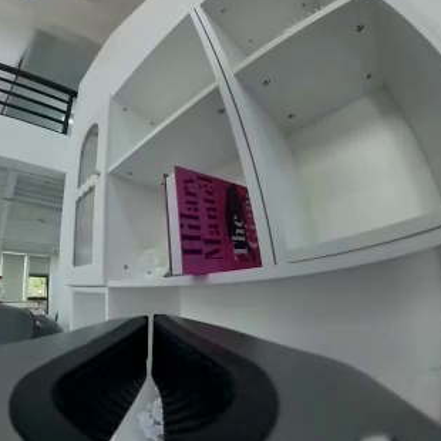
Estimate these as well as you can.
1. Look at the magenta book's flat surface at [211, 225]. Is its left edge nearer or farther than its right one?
Nearer.
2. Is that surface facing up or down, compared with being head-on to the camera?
Up.
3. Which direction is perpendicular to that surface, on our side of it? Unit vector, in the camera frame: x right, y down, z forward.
x=0.72, y=-0.28, z=-0.64
